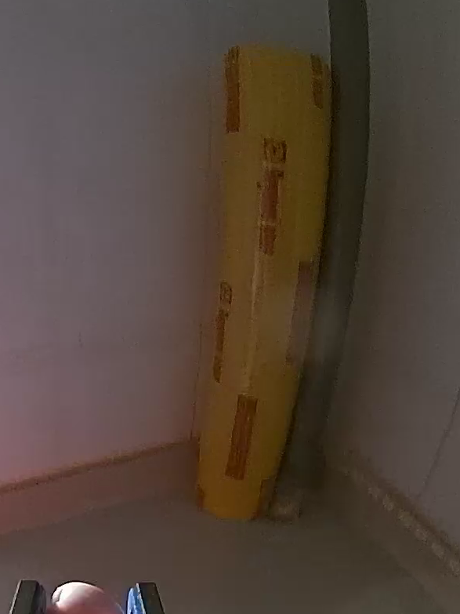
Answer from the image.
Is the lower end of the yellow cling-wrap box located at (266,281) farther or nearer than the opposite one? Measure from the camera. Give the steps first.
Ends: lower (227,517); upper (276,47)
Axis, upper to lower (right, down, forward): (-0.11, 0.95, 0.29)
Result: farther

